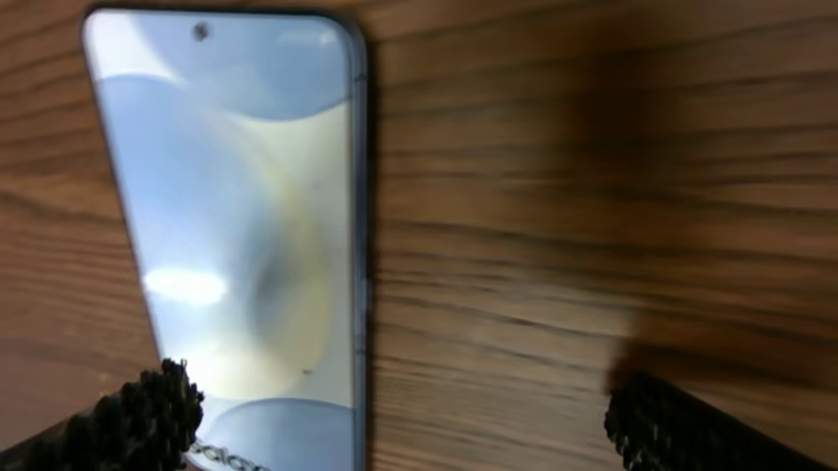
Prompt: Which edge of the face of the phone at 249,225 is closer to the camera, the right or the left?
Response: Right

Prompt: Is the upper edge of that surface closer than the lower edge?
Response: Yes

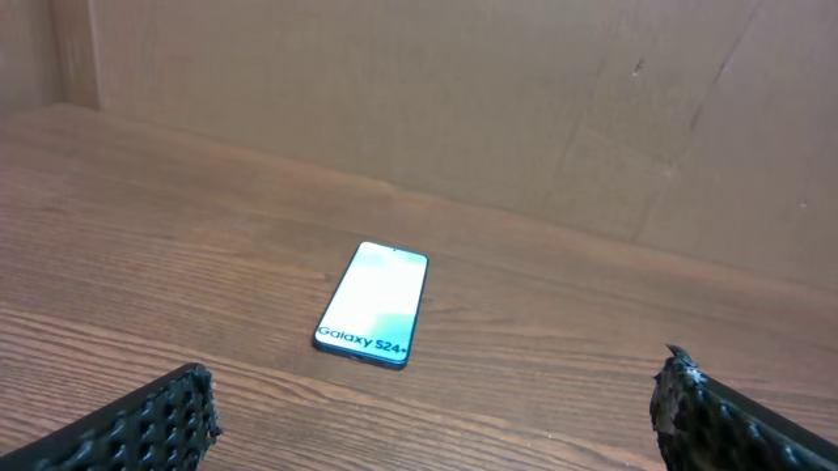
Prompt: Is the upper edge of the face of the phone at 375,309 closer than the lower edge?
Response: No

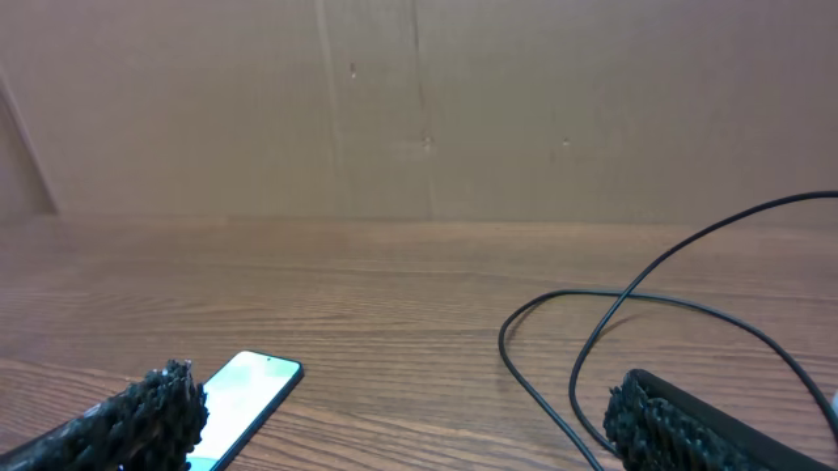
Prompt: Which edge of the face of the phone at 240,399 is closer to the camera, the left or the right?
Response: Right

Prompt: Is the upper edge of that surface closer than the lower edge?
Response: No

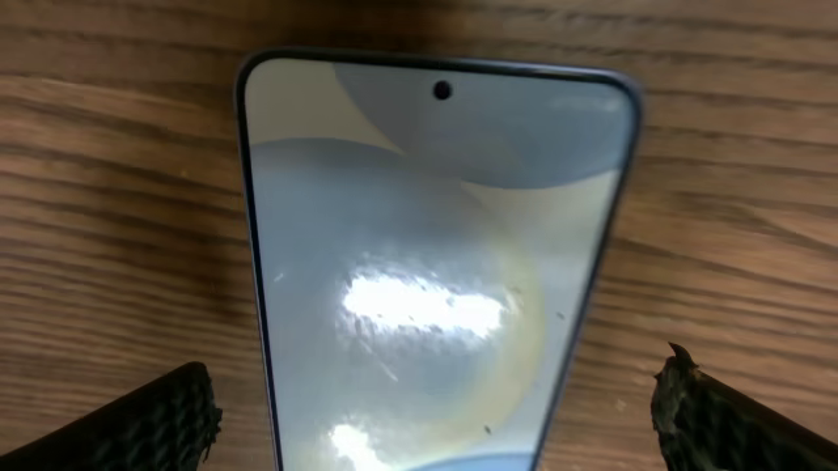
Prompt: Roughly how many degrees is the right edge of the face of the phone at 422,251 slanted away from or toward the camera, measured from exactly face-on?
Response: Away by 2°

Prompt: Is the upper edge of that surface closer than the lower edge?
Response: Yes

